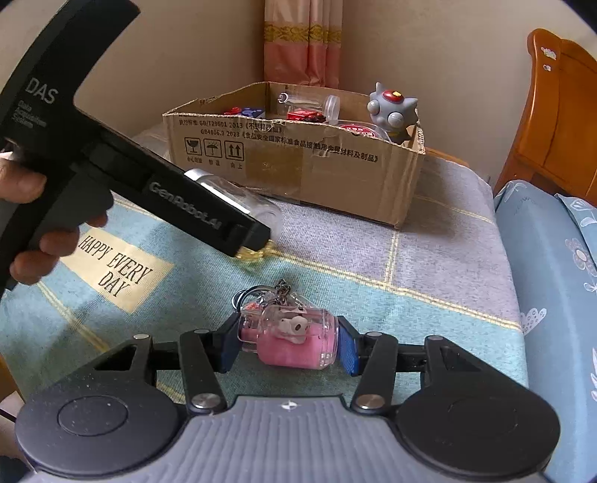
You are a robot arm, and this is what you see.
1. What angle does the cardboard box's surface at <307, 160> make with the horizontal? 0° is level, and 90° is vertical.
89 degrees.
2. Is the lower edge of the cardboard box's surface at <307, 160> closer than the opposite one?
No.
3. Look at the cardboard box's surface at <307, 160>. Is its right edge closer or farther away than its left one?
Closer.
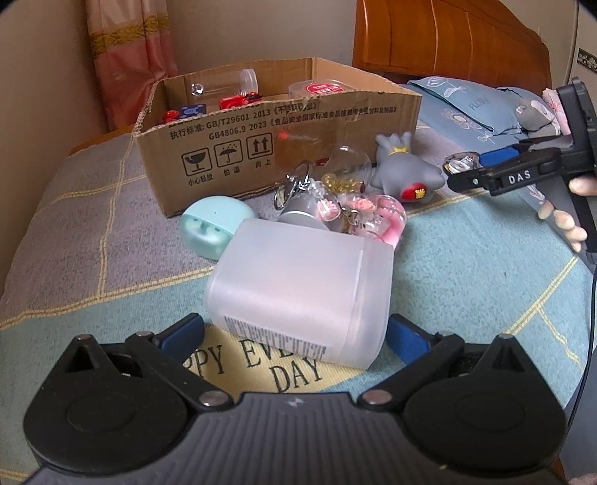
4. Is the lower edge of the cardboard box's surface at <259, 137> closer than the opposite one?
No.
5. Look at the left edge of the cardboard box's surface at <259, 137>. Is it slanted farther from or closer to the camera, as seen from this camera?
Closer to the camera.
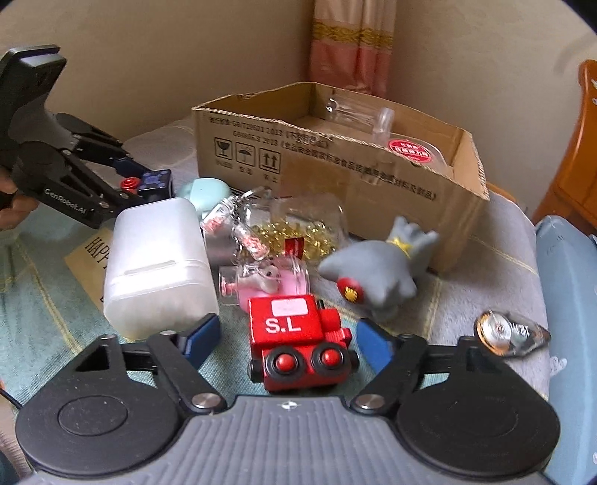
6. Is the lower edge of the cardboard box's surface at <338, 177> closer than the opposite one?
No.
